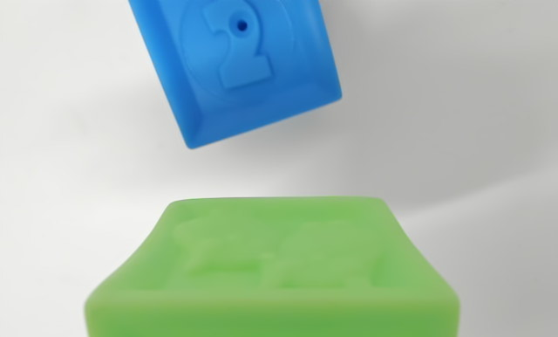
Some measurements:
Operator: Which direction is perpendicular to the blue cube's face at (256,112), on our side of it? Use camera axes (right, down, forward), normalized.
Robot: [0.03, 0.23, -0.97]
